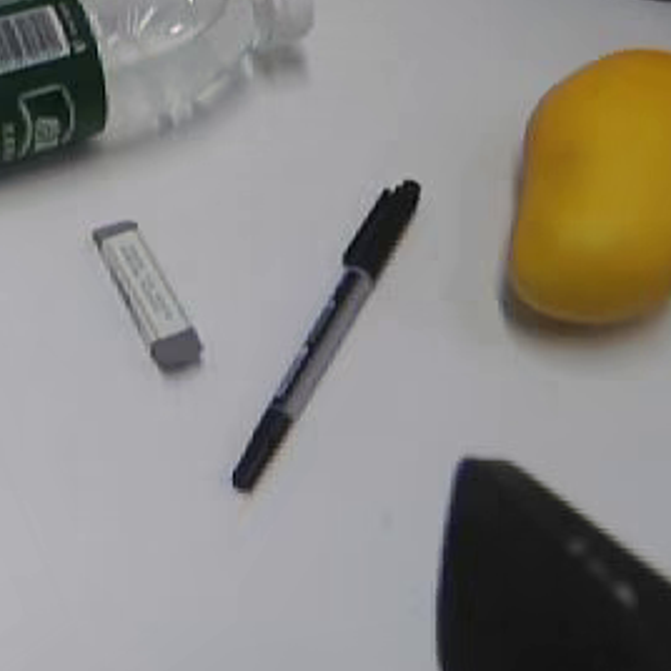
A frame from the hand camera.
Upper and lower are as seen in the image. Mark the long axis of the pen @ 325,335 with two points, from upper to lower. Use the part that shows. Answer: 411,180 and 240,490
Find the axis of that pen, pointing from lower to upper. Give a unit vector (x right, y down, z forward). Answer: (0.40, -0.73, 0.55)
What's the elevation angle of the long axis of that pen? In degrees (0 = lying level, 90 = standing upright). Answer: 1 degree.
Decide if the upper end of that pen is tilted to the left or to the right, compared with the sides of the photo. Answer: To the right.
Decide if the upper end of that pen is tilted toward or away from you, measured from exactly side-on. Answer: Away from me.
